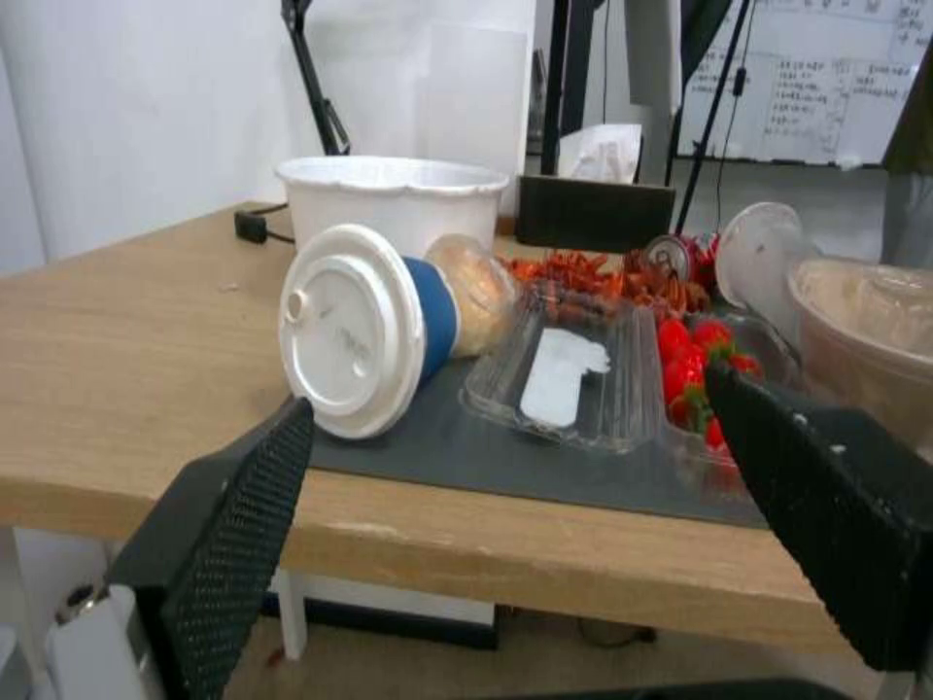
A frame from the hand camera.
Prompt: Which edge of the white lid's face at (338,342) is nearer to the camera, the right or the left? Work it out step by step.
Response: Normal (right, down, forward): [-0.31, 0.08, -0.95]
Result: The right edge

